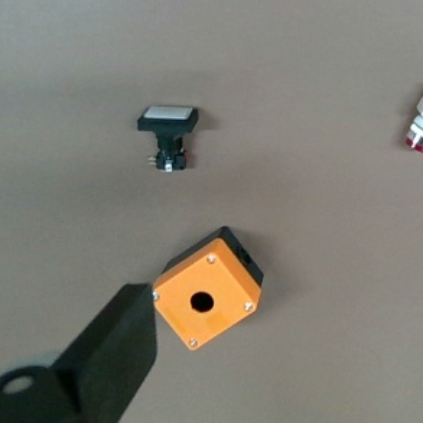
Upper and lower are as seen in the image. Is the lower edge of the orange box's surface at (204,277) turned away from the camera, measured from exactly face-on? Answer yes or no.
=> Yes.
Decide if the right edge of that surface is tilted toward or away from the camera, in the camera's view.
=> Toward the camera.
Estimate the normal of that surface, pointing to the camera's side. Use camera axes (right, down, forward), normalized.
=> [-0.21, 0.37, -0.90]
